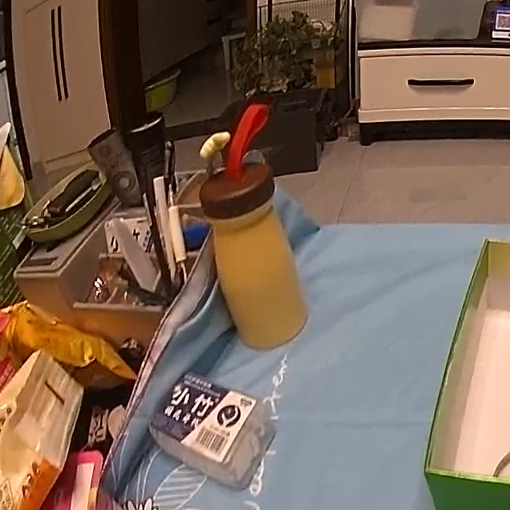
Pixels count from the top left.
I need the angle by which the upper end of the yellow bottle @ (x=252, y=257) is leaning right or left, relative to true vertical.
1° right
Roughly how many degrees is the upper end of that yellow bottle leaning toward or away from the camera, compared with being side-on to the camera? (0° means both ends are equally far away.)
29° toward the camera
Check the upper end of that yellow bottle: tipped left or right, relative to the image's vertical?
left
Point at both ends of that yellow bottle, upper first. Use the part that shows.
(x=233, y=168) and (x=279, y=345)
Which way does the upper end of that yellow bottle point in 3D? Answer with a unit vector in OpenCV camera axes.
(-0.26, -0.85, -0.46)
